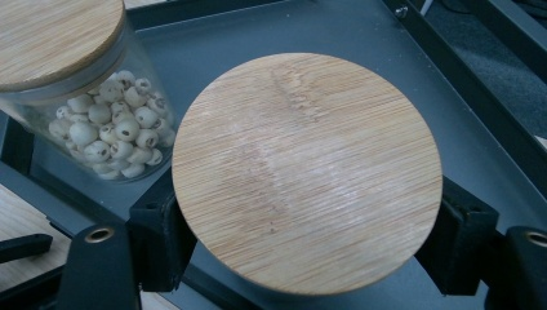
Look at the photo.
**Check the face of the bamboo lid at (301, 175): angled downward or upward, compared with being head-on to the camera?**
Up.

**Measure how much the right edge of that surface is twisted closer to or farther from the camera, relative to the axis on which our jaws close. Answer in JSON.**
{"direction": "none", "degrees": 0}

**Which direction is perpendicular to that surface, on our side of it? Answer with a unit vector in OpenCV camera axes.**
[0.00, -0.43, -0.90]

